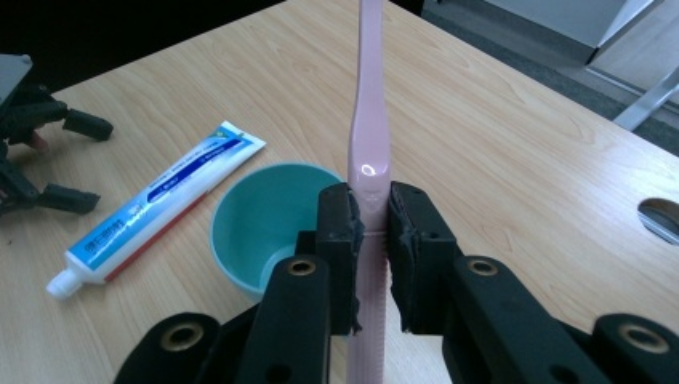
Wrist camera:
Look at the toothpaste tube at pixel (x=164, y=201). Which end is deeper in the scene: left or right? The right end
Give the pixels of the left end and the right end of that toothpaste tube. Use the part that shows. (x=54, y=295) and (x=251, y=127)
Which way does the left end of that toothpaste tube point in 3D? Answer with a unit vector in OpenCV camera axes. [-0.52, 0.66, -0.55]
